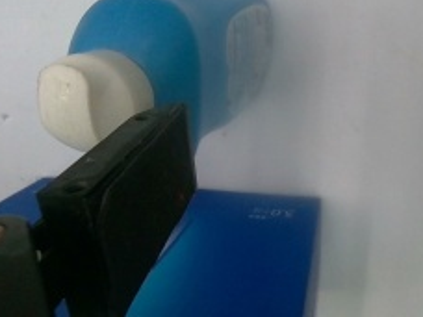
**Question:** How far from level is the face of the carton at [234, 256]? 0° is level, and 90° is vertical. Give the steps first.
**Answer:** Normal (right, down, forward): [-0.08, -0.89, -0.45]
Up: [-0.28, 0.38, -0.88]
Result: 85°

